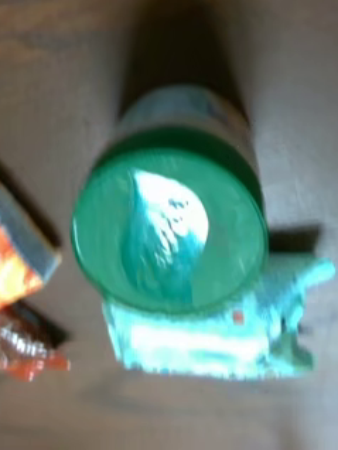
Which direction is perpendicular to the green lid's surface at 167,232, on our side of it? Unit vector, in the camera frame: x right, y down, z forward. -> [-0.08, 0.43, -0.90]
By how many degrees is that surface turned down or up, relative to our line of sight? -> down by 27 degrees
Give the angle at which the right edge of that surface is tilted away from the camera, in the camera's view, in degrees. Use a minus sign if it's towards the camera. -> -5
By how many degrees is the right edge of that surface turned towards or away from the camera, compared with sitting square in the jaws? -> towards the camera by 3 degrees
